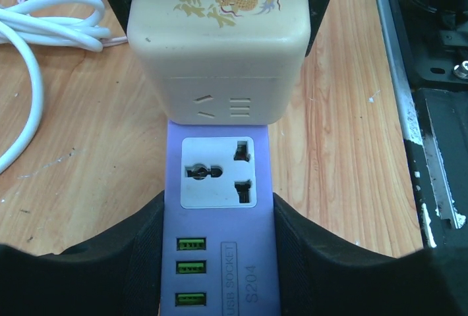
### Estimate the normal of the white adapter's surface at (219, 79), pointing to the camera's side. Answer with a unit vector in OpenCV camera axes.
x=-0.01, y=0.94, z=-0.35

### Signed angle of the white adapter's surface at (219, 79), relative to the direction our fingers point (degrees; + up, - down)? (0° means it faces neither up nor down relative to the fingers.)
-20

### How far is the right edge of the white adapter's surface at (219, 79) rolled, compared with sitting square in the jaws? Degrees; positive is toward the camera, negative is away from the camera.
0

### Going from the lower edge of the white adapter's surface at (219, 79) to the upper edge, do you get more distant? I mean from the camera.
Nope.

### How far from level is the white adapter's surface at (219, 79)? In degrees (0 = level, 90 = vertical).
83°.

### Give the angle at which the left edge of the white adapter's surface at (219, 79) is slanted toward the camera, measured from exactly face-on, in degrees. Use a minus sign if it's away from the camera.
-3

